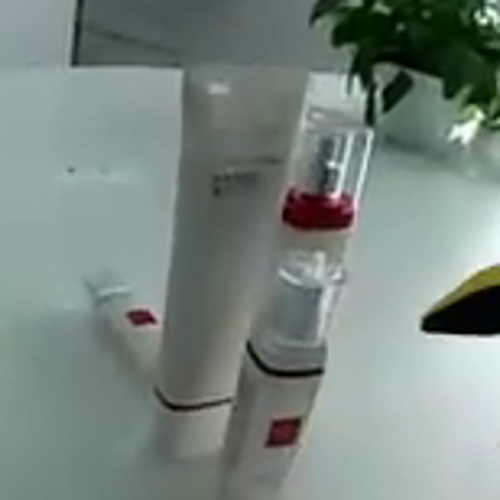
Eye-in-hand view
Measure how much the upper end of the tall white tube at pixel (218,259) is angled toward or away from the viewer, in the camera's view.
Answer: Toward the viewer by 24°.
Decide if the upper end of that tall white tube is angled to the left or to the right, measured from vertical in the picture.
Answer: To the right.
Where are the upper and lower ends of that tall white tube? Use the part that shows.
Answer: (249,61) and (181,457)
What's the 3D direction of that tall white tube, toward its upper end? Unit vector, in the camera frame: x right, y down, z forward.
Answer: x=0.18, y=-0.92, z=-0.36
